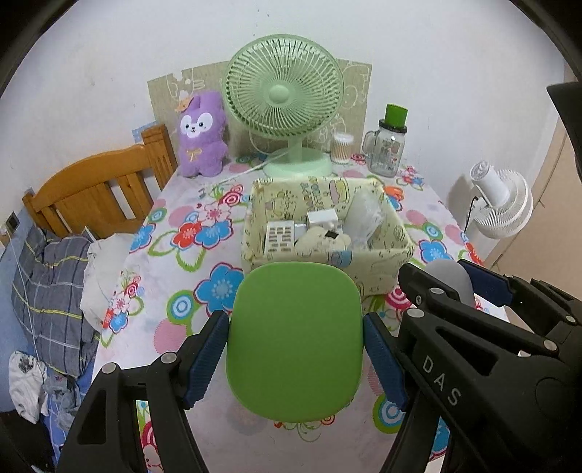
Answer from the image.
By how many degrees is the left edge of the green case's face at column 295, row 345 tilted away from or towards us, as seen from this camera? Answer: Away by 4 deg
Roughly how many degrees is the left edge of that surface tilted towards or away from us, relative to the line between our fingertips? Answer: Away by 5 deg
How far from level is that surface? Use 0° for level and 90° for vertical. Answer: 12 deg
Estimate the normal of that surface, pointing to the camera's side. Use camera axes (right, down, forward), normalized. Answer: (-0.09, -0.55, -0.83)
